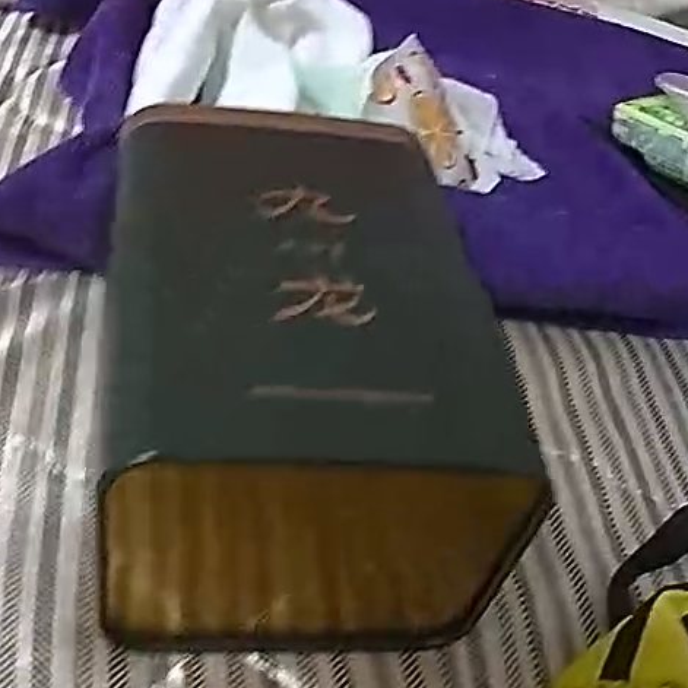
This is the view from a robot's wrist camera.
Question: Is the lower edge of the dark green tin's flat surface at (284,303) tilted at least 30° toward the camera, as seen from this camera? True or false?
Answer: True.

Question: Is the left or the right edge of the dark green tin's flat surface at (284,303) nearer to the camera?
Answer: Left.

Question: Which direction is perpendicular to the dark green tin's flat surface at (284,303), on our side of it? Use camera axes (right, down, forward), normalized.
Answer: [0.19, -0.73, -0.66]

